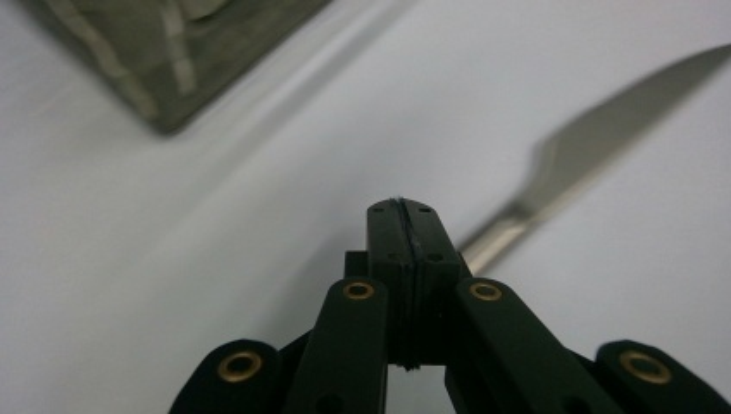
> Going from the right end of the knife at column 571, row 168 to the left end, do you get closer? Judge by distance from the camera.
Yes
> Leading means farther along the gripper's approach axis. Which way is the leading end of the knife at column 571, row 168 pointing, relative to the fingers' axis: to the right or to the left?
To the right
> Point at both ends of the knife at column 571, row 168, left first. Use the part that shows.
column 466, row 264 and column 716, row 35
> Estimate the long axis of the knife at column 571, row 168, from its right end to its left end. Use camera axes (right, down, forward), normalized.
[-0.76, 0.63, -0.16]
